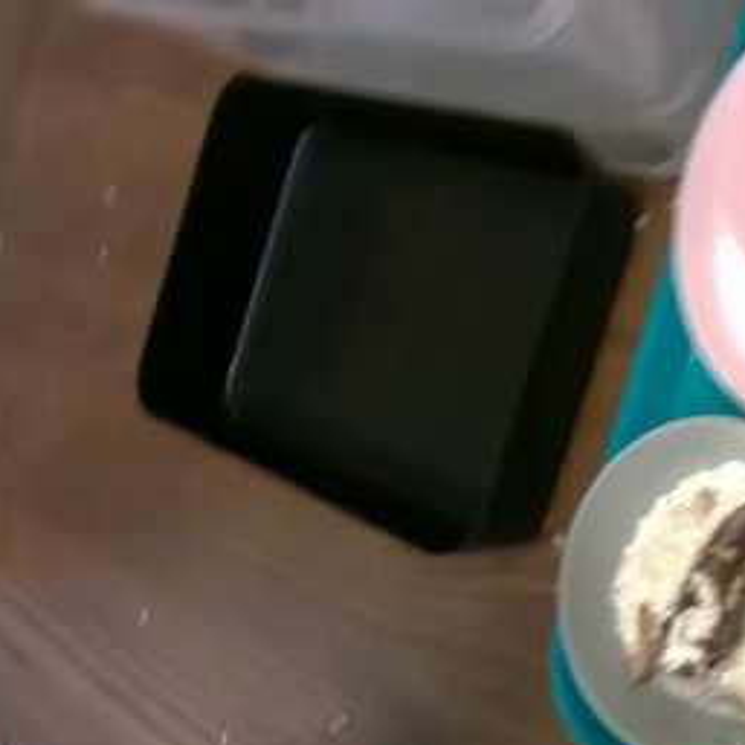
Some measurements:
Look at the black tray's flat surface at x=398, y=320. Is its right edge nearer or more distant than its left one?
nearer
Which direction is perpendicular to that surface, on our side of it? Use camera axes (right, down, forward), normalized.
[-0.78, -0.20, -0.60]
